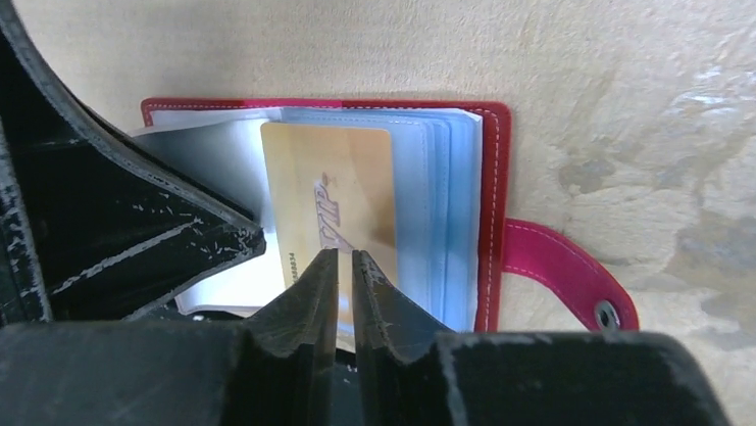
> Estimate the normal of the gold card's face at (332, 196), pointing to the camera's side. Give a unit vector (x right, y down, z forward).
(-0.36, 0.38, -0.85)
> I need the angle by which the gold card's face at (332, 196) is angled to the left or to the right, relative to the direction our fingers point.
27° left
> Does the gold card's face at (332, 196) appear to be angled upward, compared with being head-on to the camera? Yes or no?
no
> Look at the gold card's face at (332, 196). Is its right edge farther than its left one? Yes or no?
no
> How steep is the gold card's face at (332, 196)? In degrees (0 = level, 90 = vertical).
2°
